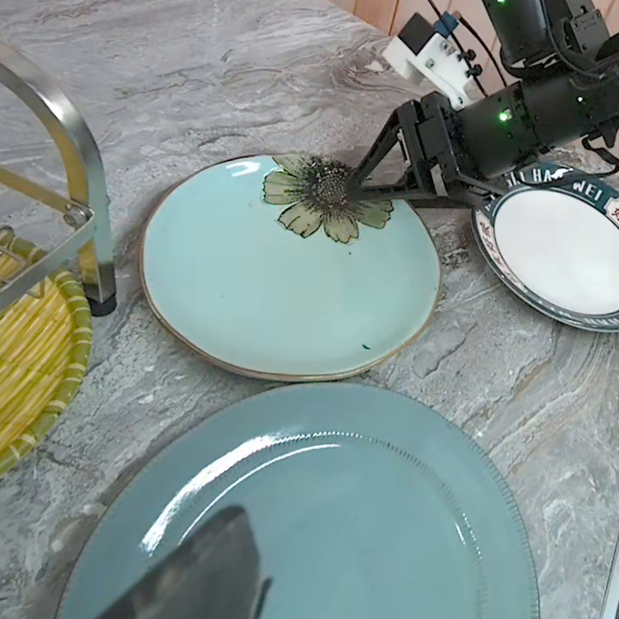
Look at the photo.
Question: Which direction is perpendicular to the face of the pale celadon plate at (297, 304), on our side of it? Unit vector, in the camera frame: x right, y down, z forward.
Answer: (0.11, -0.62, -0.78)

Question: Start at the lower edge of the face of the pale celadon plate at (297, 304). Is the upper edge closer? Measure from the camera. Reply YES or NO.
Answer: NO

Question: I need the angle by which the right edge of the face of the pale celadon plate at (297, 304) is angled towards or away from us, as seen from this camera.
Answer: Away by 7°

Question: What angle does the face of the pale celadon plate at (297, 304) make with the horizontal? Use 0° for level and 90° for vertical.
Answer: 0°

